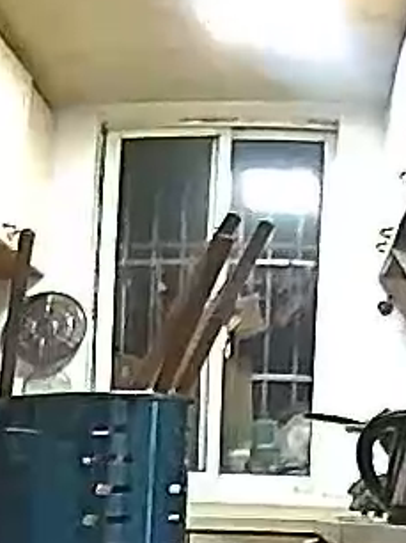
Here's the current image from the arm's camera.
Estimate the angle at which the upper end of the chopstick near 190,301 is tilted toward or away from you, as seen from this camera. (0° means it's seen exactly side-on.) toward by 8 degrees
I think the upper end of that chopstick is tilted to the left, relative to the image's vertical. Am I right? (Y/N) N
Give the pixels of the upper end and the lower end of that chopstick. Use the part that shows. 238,214 and 145,389
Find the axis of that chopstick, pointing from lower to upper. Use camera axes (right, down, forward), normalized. x=0.43, y=-0.90, z=-0.11
